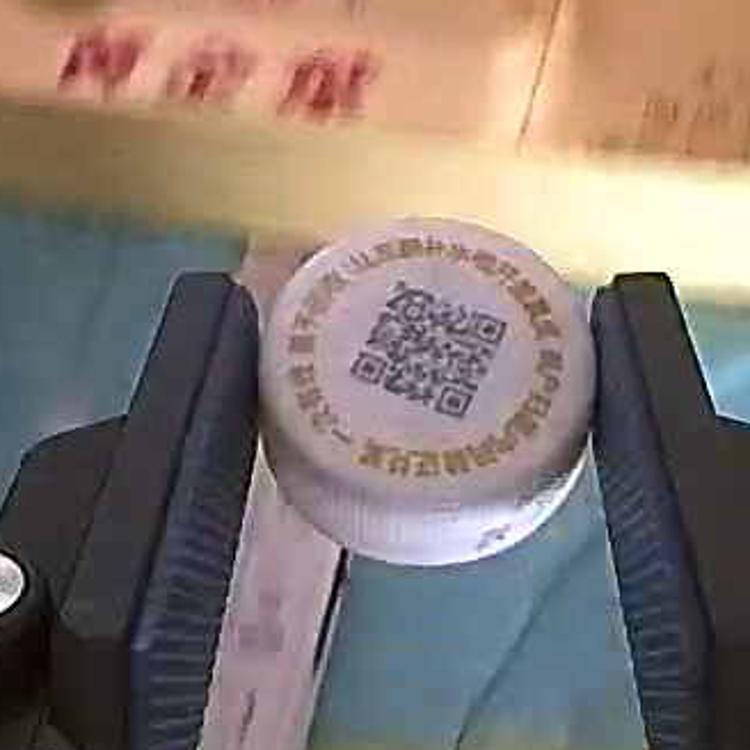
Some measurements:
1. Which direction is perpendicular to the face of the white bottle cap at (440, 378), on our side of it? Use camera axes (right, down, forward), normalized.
x=0.00, y=-0.42, z=-0.91
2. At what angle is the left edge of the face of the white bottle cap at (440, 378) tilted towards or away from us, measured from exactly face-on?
towards us by 2 deg
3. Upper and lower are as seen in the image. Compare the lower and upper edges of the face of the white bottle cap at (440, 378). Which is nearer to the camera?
the lower edge
